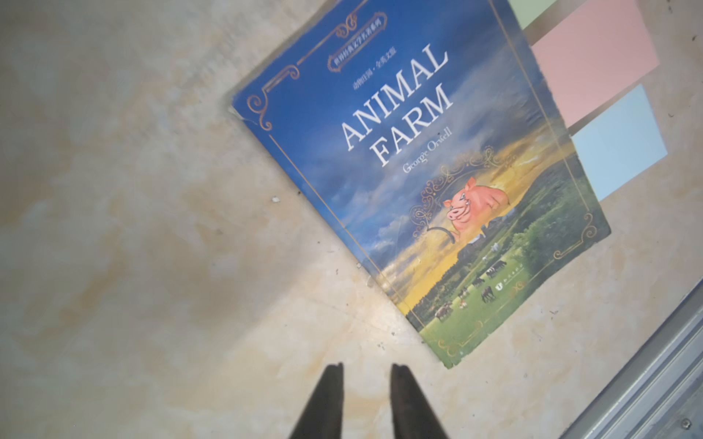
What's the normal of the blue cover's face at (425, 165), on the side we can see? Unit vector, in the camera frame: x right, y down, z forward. x=0.16, y=0.22, z=-0.96
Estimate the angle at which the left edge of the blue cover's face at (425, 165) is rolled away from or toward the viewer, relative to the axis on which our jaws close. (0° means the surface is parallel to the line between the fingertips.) 10 degrees toward.
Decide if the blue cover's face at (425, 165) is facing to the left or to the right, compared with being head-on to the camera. Right.
